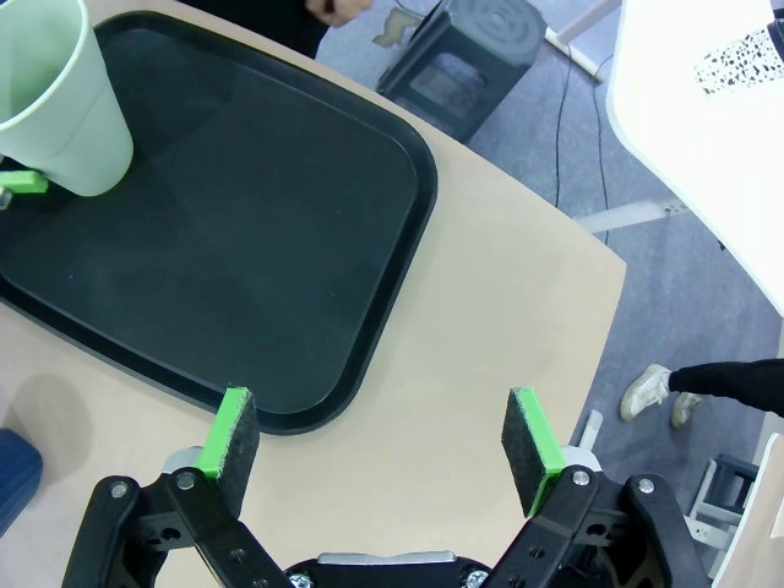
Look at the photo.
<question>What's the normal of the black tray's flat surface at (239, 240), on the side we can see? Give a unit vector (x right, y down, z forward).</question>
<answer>[0.30, -0.05, -0.95]</answer>
